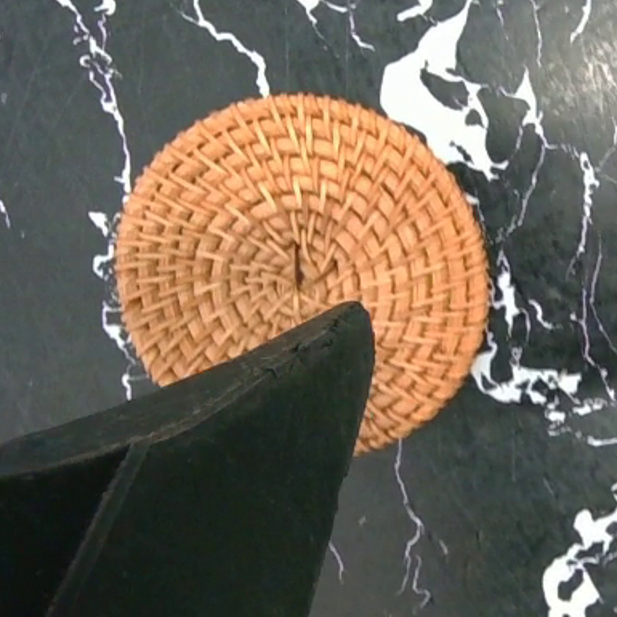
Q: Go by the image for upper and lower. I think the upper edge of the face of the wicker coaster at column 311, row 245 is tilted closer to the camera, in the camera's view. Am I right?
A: yes
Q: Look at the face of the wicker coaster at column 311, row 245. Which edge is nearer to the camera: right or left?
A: right
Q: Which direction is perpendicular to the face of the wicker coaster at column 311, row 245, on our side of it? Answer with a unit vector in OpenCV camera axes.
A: (-0.33, 0.23, -0.92)
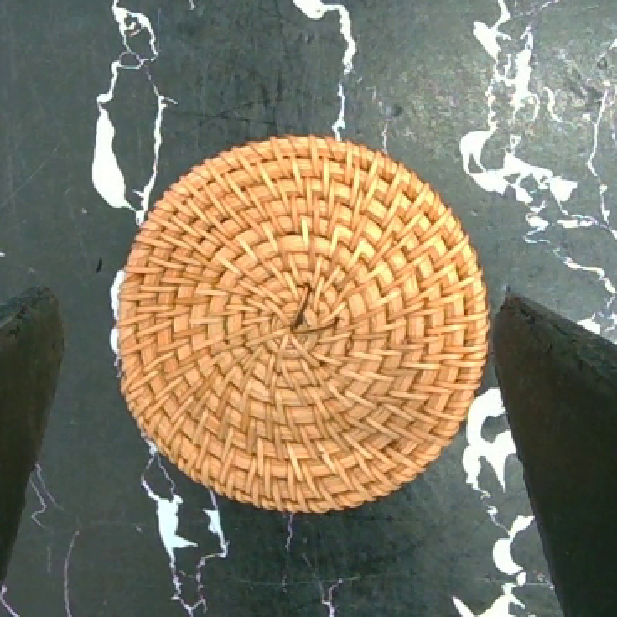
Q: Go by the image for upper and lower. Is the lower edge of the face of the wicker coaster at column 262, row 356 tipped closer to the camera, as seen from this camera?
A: no
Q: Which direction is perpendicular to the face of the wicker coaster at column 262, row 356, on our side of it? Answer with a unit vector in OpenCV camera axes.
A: (-0.07, 0.16, -0.99)
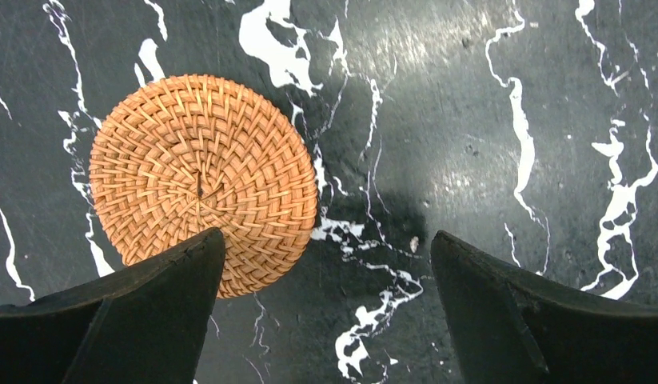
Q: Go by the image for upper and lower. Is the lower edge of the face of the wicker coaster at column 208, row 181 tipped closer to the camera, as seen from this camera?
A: no
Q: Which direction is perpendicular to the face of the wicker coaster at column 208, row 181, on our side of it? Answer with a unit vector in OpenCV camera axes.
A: (-0.03, 0.22, -0.98)
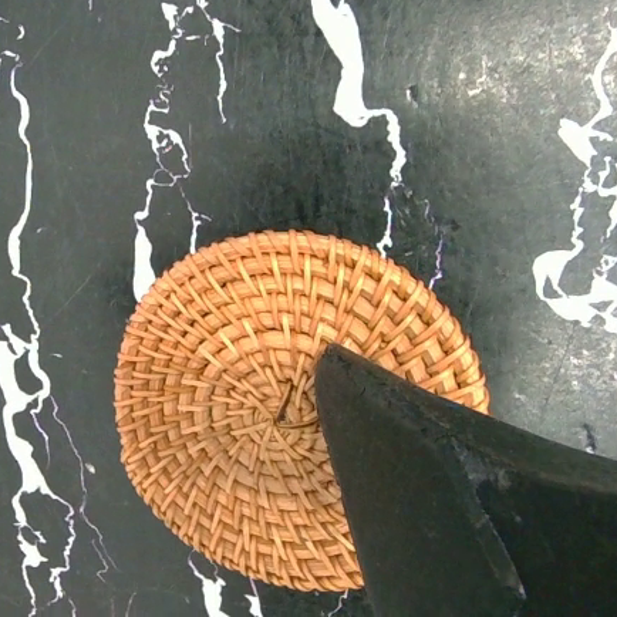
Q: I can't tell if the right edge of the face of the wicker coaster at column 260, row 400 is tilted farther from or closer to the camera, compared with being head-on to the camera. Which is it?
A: closer
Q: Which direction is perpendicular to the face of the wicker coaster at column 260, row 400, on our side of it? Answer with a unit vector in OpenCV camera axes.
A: (-0.15, 0.23, -0.96)
